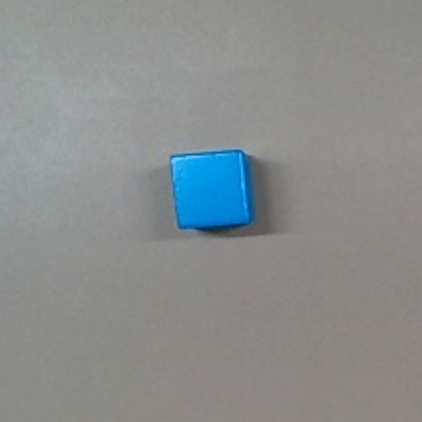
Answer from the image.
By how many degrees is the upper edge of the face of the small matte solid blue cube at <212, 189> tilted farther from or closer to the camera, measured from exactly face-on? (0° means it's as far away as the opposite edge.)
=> 3 deg farther from the camera
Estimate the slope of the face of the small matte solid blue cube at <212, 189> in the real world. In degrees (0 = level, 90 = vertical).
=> 2 deg
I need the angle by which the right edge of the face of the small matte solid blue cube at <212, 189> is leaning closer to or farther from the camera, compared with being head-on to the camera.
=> 7 deg closer to the camera
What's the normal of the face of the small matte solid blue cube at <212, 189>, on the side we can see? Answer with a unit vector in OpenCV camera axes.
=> (-0.13, -0.02, -0.99)
